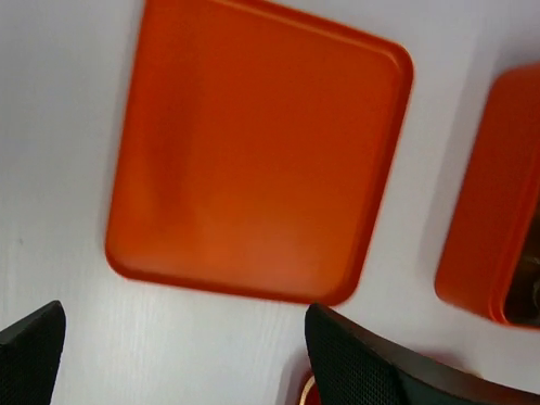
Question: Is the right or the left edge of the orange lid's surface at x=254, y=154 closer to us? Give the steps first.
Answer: Normal (right, down, forward): (0.35, 0.08, -0.93)
Result: the left edge

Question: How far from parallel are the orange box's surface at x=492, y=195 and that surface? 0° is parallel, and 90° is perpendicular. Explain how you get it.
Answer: Normal (right, down, forward): (-0.90, -0.19, -0.39)
Other normal: (0.35, 0.08, -0.93)
Result: 88 deg

